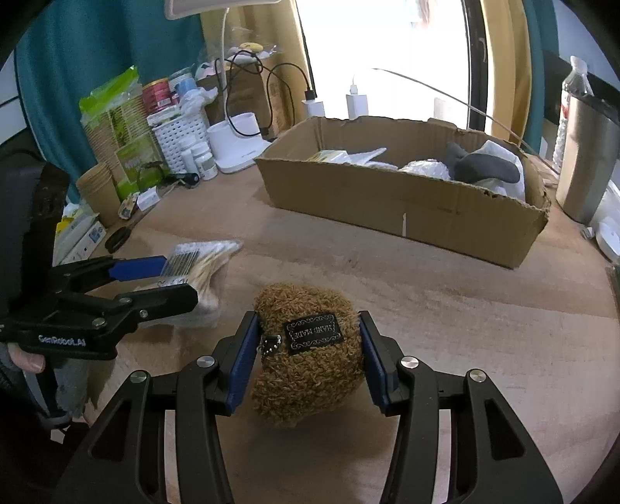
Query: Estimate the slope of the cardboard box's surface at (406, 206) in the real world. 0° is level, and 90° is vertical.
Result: 81 degrees
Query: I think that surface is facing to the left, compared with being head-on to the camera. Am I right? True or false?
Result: True
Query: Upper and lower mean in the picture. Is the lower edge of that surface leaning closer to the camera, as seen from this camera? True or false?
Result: False
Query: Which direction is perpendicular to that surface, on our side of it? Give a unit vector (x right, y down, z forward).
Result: [-0.47, 0.78, -0.42]
